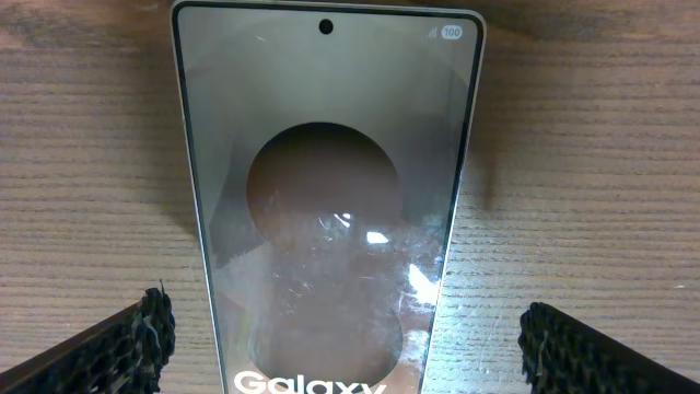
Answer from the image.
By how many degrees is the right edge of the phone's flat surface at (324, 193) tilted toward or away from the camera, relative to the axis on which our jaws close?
Toward by 1 degree
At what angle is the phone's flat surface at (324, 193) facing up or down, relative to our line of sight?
Down by 23 degrees
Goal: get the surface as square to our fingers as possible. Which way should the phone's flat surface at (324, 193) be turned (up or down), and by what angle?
Turn it down by 2 degrees
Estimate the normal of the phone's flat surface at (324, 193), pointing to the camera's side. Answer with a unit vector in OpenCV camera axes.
[-0.02, 0.41, -0.91]
